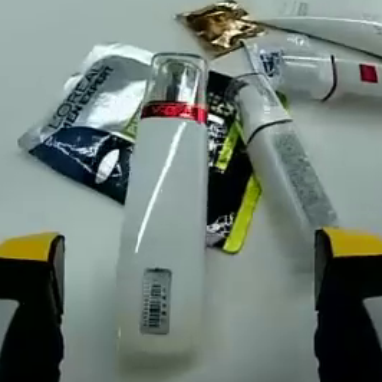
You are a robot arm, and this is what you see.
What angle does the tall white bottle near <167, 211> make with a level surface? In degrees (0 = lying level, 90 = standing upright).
0°
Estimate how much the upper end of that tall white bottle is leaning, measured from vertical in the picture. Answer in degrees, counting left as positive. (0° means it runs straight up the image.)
-4
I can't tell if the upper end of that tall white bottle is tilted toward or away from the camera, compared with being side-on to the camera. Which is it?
Away
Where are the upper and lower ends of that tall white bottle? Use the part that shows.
<180, 52> and <156, 366>
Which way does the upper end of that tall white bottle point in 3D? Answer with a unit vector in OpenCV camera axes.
x=0.04, y=-0.94, z=0.34
